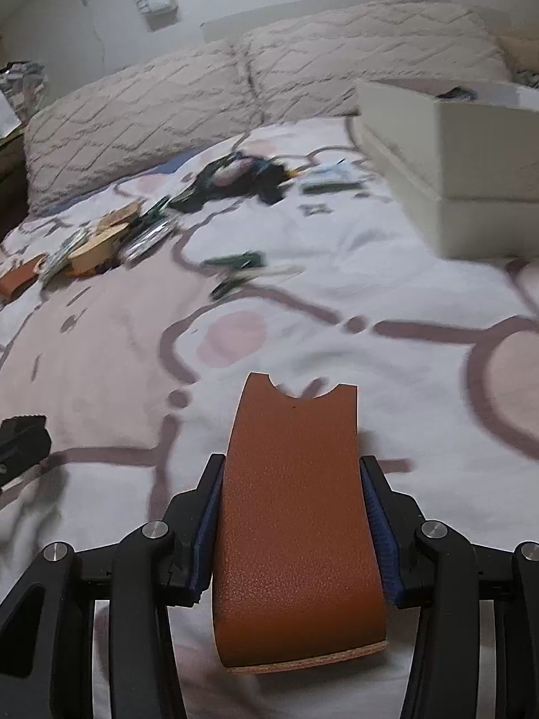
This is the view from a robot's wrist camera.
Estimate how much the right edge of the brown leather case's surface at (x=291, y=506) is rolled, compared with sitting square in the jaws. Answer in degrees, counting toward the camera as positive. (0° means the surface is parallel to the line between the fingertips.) 0
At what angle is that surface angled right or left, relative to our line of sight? left by 1°
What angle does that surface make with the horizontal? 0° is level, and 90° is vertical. 19°
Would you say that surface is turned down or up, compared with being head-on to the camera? up
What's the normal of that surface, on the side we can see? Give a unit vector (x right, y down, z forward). [-0.05, -0.84, -0.55]
